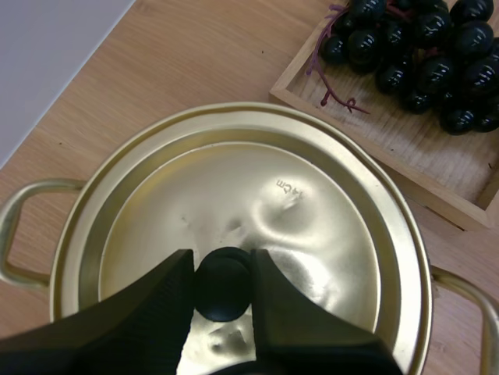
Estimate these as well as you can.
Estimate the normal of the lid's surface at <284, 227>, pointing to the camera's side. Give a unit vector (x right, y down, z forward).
[-0.12, -0.13, -0.98]
